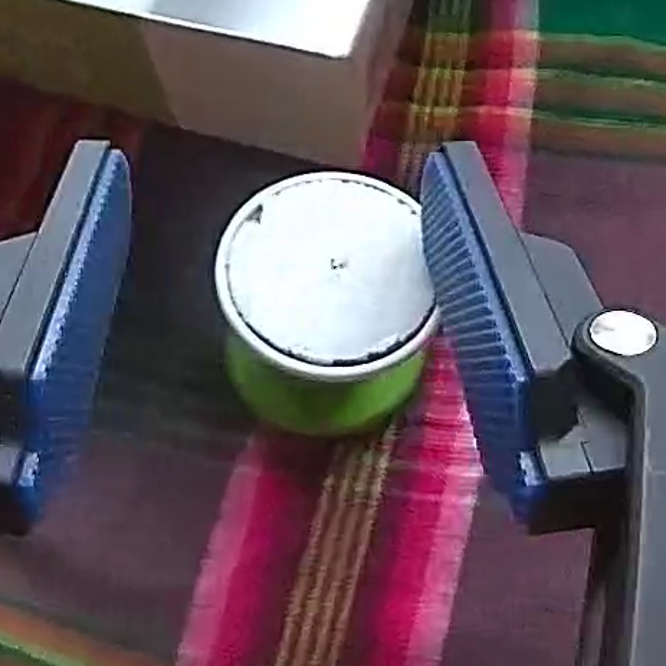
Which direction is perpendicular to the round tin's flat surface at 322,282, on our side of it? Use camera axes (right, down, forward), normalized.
[-0.03, -0.29, -0.96]
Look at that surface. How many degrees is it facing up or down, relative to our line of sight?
20° up
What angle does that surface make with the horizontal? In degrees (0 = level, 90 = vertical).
4°
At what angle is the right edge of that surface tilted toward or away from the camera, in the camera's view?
3° toward the camera
